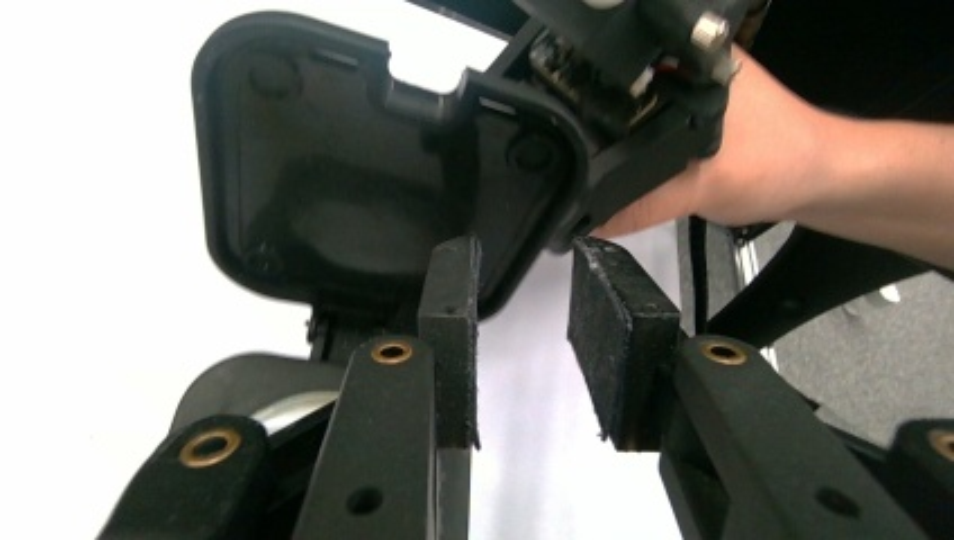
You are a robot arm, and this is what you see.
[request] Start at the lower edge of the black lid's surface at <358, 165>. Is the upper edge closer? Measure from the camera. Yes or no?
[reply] Yes
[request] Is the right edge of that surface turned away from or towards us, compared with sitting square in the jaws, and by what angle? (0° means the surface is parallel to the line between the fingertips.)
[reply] Towards us by 1°
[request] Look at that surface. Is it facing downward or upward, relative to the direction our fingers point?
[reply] Downward
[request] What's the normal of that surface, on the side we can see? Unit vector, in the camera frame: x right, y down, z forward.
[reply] [-0.01, 0.74, -0.68]
